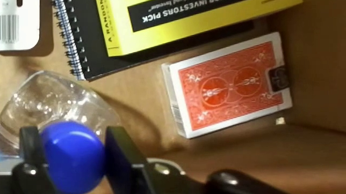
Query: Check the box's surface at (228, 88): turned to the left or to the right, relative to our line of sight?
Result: to the right
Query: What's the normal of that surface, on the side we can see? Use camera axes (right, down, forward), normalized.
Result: [0.39, 0.12, -0.91]
